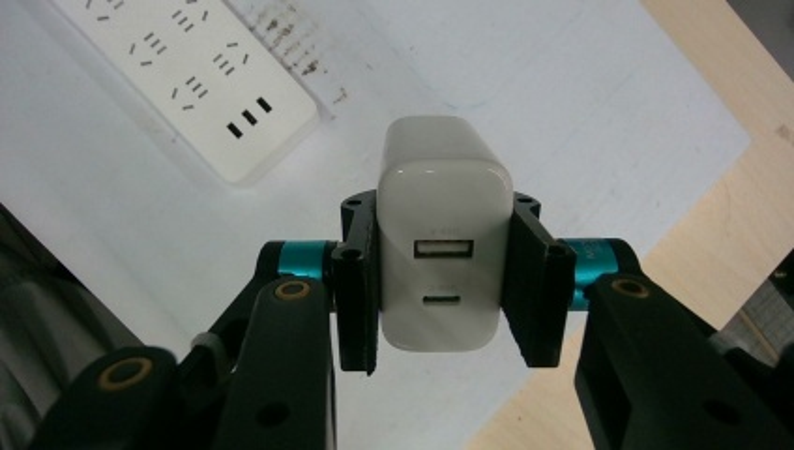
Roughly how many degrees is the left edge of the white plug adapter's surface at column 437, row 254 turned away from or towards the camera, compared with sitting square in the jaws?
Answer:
2° towards the camera.
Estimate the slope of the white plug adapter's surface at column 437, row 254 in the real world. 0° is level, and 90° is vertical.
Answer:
23°.
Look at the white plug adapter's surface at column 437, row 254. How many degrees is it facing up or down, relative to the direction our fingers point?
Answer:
3° down.
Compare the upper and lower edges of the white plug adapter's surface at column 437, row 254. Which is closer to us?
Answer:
The upper edge.
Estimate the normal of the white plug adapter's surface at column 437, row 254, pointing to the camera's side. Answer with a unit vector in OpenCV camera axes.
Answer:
(0.03, 0.36, -0.93)
